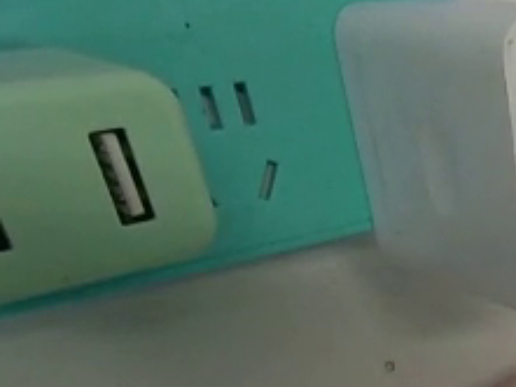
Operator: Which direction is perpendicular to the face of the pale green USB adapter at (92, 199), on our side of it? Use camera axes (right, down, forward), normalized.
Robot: [0.45, 0.09, -0.89]
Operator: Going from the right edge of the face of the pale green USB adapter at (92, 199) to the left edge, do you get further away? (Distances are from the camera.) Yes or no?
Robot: no
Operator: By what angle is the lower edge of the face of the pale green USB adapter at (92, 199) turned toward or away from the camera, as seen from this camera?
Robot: 6° away
